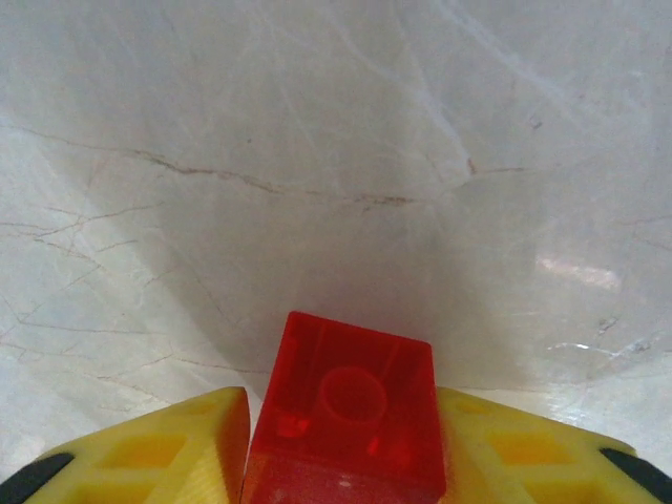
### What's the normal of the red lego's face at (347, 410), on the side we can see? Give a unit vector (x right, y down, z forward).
(0.15, -0.66, -0.73)

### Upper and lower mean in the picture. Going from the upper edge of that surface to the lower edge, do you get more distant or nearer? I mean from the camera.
Nearer

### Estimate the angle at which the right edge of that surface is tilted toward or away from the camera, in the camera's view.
Away by 11°

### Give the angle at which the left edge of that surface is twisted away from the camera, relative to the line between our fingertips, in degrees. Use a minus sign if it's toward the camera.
-8

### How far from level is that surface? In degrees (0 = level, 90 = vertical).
78°

